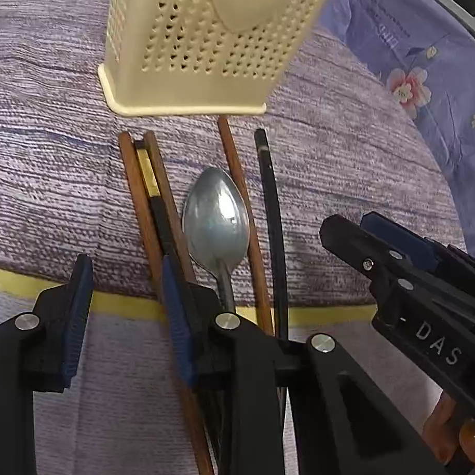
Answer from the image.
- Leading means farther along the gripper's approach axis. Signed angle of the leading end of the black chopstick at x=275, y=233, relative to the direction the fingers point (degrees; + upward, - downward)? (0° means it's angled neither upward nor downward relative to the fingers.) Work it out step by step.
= Ends: upper x=258, y=128; lower x=282, y=339
Axis, lower to upper (right, down, forward): (-0.05, -0.88, 0.47)
Fingers: (-0.33, -0.43, 0.84)
Result: 37
